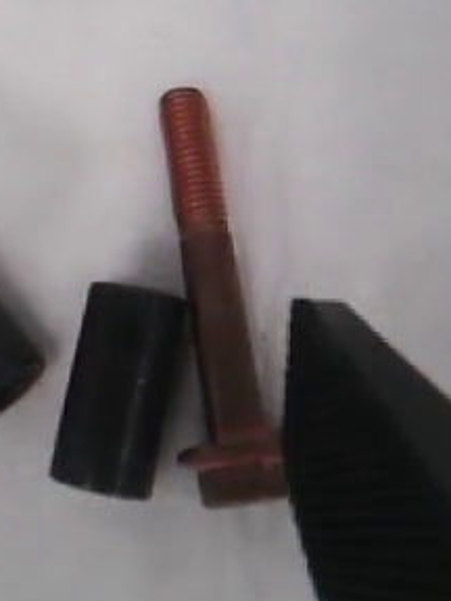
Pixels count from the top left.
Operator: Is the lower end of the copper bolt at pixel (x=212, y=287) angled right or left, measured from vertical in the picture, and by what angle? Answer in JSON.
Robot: {"direction": "right", "degrees": 9}
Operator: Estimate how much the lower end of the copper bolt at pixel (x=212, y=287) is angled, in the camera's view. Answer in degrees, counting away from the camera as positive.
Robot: -15
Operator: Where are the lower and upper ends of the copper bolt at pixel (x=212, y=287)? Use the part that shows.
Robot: (x=248, y=504) and (x=180, y=88)
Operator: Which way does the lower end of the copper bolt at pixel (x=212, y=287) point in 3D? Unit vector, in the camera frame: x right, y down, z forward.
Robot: (0.15, 0.96, -0.23)
